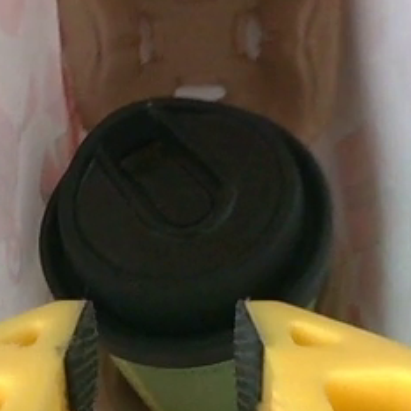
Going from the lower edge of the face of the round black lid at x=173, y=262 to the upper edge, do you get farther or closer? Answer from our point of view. Farther
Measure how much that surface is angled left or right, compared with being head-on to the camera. Left by 4°
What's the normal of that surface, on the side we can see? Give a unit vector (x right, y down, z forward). (-0.02, -0.35, -0.94)
